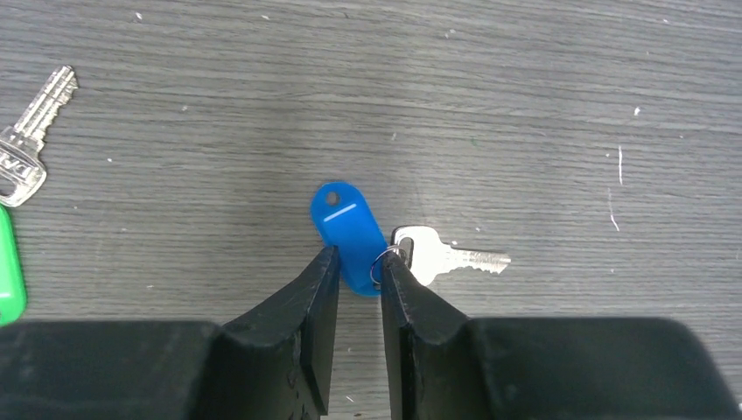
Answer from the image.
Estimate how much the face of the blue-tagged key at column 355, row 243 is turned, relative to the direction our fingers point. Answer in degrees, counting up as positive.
42
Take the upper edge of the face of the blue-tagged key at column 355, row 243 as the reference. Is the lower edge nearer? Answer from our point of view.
No.
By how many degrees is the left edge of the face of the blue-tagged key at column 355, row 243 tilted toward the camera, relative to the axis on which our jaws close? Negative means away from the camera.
5
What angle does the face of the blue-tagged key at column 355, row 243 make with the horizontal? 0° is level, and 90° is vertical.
5 deg.
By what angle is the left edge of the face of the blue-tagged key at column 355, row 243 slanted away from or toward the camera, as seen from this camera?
Toward by 4 deg.
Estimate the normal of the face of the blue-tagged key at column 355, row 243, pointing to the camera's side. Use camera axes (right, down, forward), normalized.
[0.11, 0.13, -0.99]
